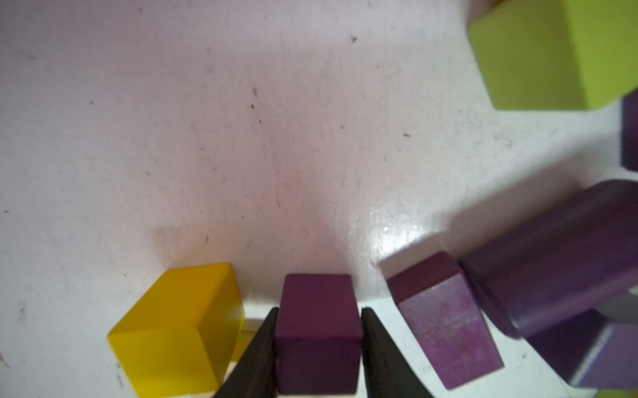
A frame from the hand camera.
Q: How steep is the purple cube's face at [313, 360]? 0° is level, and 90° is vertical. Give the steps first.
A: Normal (right, down, forward): [0.02, 0.27, -0.96]
Up: [0.02, 0.35, -0.94]
Result: 4°.
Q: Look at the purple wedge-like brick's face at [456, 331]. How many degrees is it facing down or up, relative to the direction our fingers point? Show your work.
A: Normal (right, down, forward): [0.00, 0.35, -0.94]
Fingers: [0.00, -0.46, 0.89]
Result: Up by 7°.
